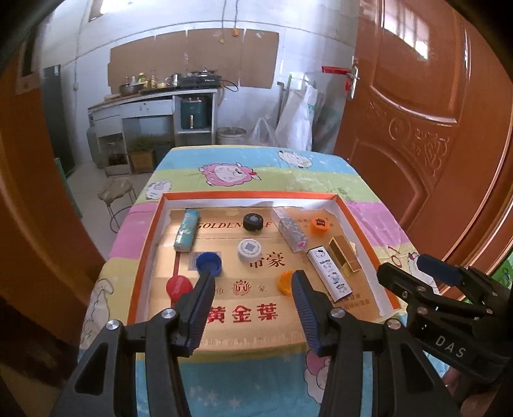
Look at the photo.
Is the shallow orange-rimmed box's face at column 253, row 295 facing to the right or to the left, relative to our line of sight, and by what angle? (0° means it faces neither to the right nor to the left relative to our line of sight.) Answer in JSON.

{"direction": "right", "degrees": 6}

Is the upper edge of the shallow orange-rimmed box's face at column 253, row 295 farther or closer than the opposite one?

Farther

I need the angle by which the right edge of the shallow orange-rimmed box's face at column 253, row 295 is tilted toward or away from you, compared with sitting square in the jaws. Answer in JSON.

{"direction": "away", "degrees": 5}

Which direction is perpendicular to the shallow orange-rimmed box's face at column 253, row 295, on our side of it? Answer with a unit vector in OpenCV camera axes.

(0.11, -0.75, -0.66)

